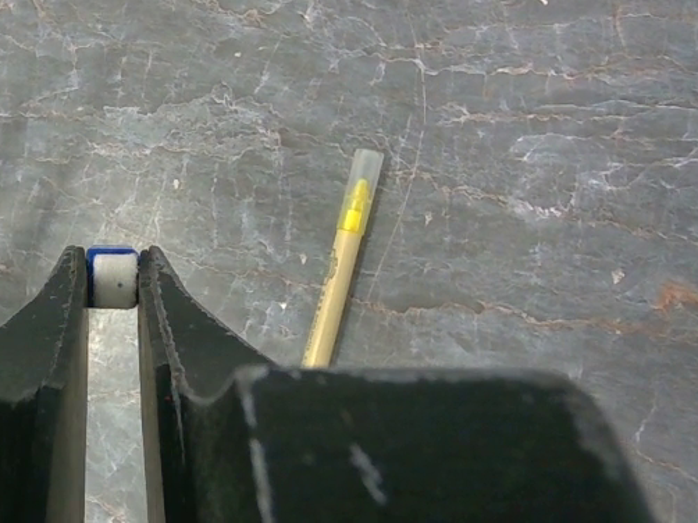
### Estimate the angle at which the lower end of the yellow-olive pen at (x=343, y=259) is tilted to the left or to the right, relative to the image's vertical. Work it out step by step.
Ends: lower (x=314, y=370); upper (x=372, y=149)
Result: 15 degrees to the left

